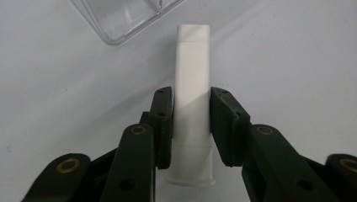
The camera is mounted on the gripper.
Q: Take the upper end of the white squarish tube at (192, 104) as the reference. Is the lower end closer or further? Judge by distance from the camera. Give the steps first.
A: Ends: lower (189, 186); upper (194, 24)
Axis, upper to lower (right, down, forward): [-0.04, 0.99, -0.15]
Result: Closer.
